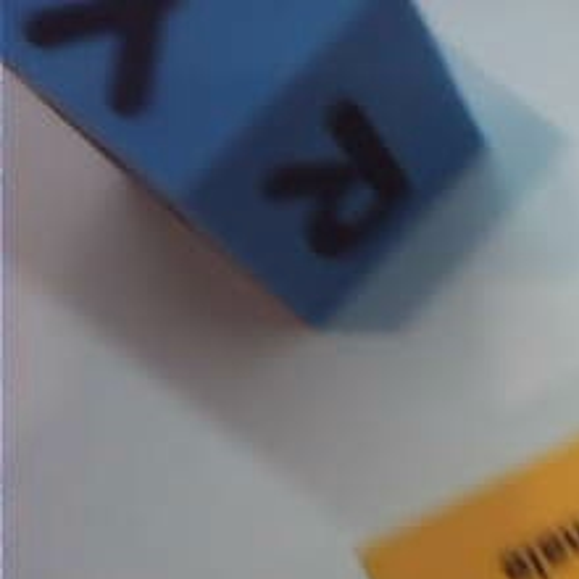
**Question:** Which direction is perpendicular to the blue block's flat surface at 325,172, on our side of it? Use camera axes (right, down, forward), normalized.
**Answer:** x=0.62, y=0.55, z=-0.56

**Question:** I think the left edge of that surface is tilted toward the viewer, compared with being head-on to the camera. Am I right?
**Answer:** yes

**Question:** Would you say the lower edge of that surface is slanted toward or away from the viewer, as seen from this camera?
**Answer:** away

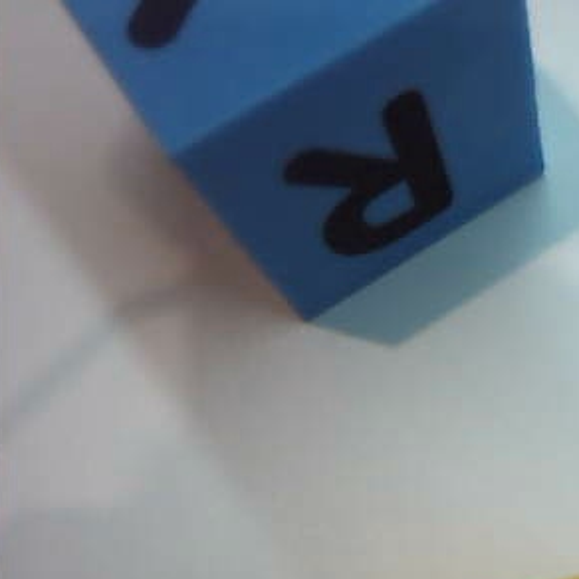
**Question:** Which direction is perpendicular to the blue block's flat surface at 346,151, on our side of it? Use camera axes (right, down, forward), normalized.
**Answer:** x=0.44, y=0.73, z=-0.52

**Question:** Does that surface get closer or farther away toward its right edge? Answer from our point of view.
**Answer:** farther away

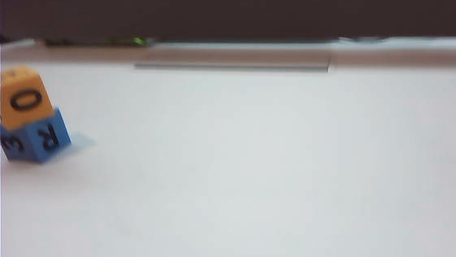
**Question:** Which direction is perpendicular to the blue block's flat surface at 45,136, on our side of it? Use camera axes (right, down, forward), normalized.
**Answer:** x=0.93, y=0.07, z=-0.36

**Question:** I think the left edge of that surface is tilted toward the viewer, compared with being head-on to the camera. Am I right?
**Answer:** yes

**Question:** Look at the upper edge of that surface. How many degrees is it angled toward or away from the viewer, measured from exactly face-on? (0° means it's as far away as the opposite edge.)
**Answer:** toward by 6 deg

